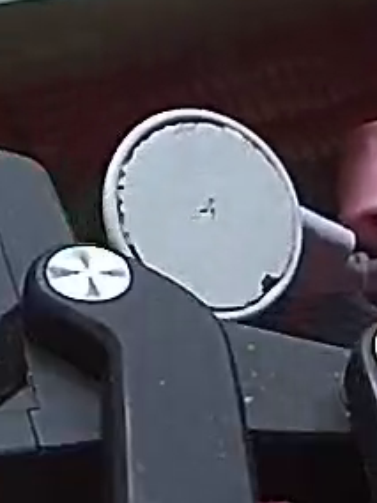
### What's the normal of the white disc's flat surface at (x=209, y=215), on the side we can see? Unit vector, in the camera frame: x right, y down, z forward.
(0.48, -0.31, -0.82)

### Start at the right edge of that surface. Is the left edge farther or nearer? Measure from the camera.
Nearer

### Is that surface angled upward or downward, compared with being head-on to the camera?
Up

